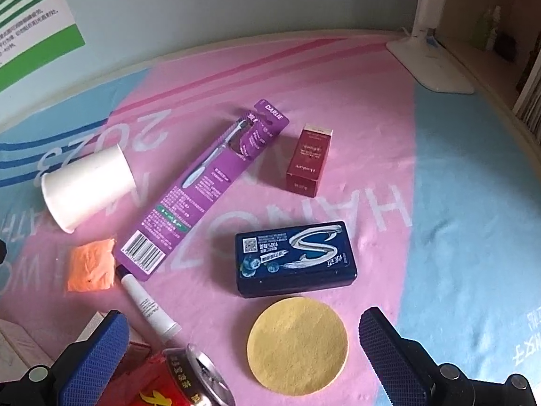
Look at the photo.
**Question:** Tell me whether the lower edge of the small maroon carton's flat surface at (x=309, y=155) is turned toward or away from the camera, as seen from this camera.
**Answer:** toward

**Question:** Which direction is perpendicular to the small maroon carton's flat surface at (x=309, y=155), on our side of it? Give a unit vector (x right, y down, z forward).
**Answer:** (-0.05, -0.52, -0.85)

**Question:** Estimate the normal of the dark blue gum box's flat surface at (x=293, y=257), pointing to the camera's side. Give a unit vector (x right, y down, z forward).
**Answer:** (-0.05, -0.54, -0.84)

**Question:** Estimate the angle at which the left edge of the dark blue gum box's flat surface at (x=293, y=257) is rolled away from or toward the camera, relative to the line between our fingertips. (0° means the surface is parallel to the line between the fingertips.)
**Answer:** away by 8 degrees

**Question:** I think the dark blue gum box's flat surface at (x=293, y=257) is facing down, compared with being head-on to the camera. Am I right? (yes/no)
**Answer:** no

